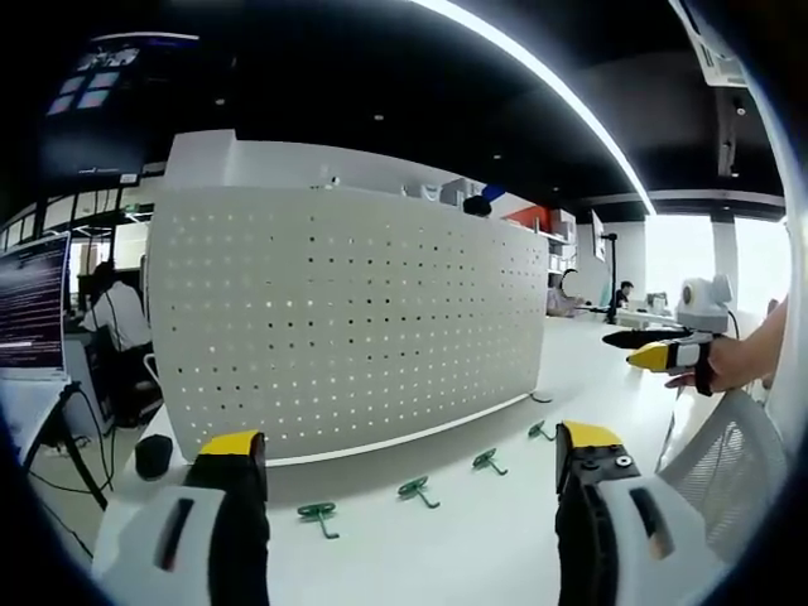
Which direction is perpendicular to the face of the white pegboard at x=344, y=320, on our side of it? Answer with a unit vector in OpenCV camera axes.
[0.47, 0.10, -0.87]
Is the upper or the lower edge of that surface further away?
Lower.
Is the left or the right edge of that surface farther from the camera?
Right.
